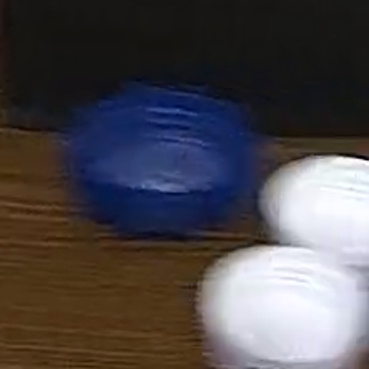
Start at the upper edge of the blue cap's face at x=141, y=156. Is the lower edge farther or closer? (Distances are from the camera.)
Closer

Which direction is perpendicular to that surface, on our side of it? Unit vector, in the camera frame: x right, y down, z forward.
[0.02, -0.67, -0.74]

